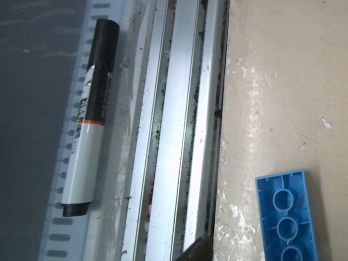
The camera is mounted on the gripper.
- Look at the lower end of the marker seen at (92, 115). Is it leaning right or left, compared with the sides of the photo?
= Left.
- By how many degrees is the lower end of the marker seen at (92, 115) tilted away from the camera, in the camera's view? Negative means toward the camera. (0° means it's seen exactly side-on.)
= -9
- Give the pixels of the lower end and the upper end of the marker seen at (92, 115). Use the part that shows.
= (76, 216) and (107, 18)
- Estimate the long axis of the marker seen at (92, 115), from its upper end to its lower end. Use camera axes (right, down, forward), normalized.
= (-0.09, 0.99, -0.12)
